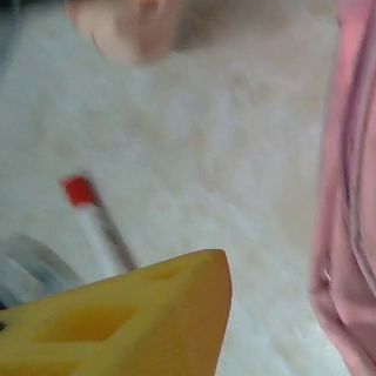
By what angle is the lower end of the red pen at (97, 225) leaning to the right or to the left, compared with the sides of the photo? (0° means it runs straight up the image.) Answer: 27 degrees right
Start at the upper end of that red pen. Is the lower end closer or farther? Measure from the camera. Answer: closer
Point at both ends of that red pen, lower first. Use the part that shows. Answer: (123, 275) and (72, 175)
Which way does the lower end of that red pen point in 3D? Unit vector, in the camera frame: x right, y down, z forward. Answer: (0.45, 0.68, -0.58)
